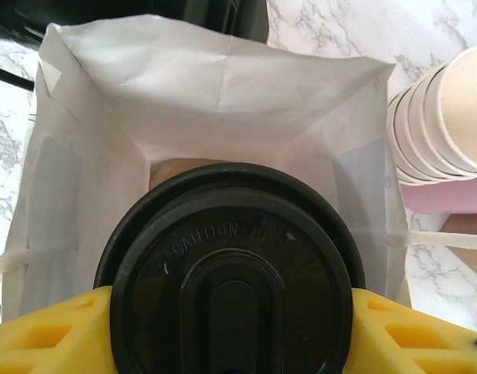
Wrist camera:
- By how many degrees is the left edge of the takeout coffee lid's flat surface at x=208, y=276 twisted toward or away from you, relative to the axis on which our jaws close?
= Toward by 1°
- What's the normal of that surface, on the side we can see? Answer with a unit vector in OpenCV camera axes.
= (0.03, -0.11, -0.99)
